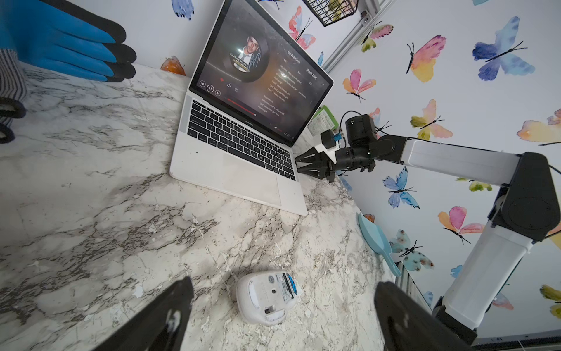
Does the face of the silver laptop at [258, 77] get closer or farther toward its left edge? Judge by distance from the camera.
Closer
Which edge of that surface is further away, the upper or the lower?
The lower edge
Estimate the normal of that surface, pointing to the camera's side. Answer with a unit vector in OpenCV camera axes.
x=0.34, y=0.59, z=-0.73
